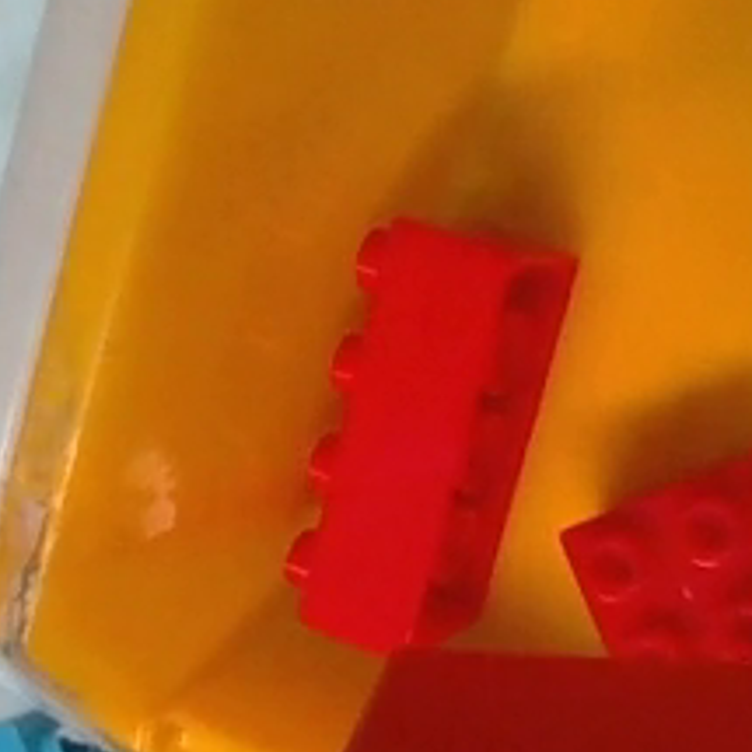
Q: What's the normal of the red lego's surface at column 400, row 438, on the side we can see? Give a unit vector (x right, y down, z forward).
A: (-0.42, 0.09, -0.90)
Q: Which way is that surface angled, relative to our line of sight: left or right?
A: left
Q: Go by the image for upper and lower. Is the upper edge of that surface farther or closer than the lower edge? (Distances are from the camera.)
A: closer
